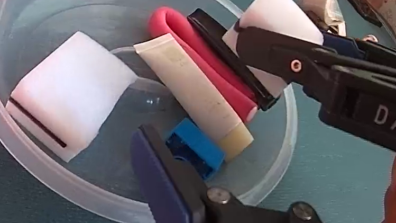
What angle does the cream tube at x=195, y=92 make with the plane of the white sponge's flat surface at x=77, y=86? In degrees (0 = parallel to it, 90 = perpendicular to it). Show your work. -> Ends: upper x=147, y=34; lower x=240, y=152
Axis, lower to upper (right, down, forward): x=-0.61, y=-0.76, z=0.24
Other normal: x=0.59, y=-0.48, z=-0.65
Result: 8 degrees.
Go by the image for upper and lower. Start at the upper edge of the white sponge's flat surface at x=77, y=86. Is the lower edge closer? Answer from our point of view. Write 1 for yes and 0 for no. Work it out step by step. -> Normal (right, down, forward): x=0.59, y=-0.48, z=-0.65
Result: 1
